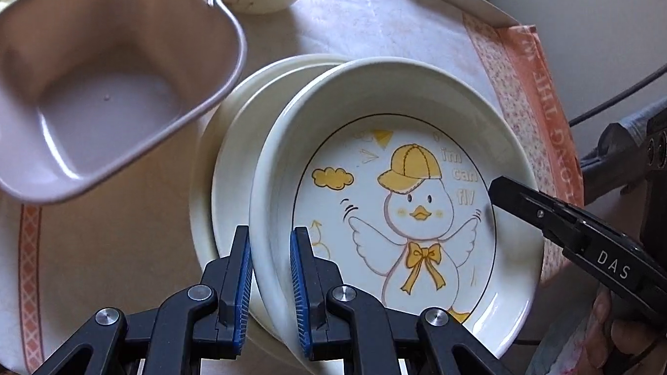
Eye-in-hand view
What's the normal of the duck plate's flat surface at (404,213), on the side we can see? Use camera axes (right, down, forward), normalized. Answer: [0.30, -0.27, -0.92]
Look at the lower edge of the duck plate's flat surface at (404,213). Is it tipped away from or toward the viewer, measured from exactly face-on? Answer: Toward
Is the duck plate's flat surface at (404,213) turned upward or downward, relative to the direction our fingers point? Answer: Up
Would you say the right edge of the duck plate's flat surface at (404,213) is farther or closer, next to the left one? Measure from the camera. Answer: Farther
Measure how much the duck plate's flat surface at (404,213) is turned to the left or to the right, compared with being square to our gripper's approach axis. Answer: Right by 7°
